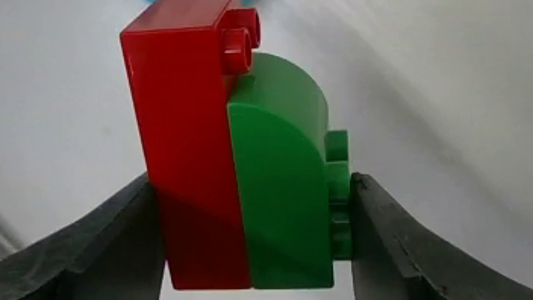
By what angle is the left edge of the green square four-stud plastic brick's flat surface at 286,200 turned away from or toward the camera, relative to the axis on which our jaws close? away from the camera by 5°
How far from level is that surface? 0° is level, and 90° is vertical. 15°
